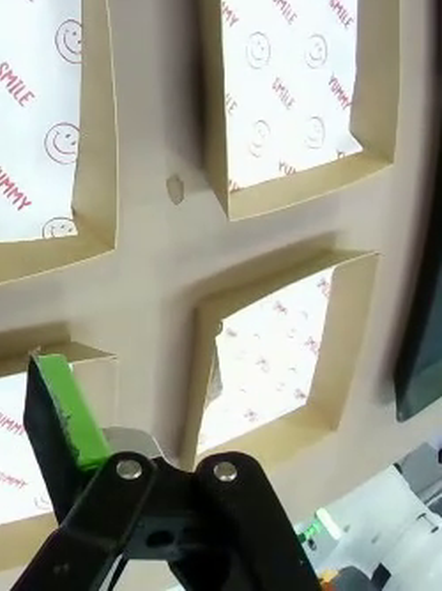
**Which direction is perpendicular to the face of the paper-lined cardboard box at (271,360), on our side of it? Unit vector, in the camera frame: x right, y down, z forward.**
x=0.59, y=0.48, z=-0.65

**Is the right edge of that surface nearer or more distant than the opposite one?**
more distant

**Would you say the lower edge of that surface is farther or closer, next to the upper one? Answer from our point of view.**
farther

